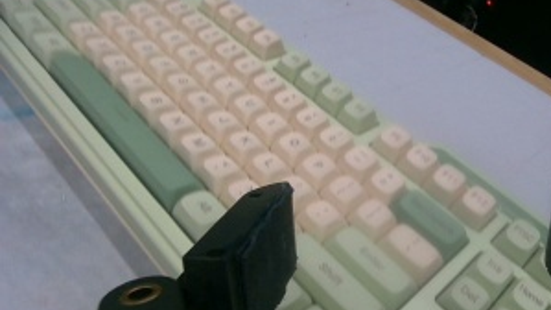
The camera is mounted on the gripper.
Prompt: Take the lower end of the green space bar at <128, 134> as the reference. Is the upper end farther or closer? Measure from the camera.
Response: farther

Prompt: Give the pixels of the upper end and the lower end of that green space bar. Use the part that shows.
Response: <57, 55> and <186, 200>

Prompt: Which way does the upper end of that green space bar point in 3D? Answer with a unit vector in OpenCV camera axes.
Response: [-0.59, -0.56, 0.58]

